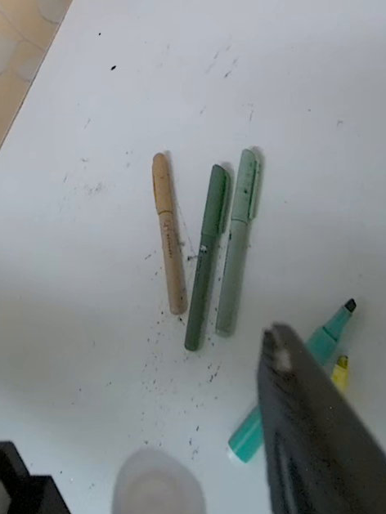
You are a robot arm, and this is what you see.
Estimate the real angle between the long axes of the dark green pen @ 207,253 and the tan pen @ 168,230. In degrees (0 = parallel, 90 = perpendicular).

25°.

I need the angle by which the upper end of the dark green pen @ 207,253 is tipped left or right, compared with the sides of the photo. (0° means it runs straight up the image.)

10° right.

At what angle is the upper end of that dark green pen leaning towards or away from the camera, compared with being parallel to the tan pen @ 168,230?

13° towards.

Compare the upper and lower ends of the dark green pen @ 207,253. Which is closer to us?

Lower.

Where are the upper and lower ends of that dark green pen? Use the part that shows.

222,165 and 191,350

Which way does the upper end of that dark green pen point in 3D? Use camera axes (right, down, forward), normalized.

x=0.22, y=-0.96, z=0.17

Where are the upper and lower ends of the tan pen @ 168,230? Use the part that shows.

158,153 and 180,314

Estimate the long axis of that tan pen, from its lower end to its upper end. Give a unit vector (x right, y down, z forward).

x=-0.14, y=-0.91, z=0.40

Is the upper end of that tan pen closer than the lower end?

No.

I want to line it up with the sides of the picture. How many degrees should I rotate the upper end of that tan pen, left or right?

Turn it 8° right.

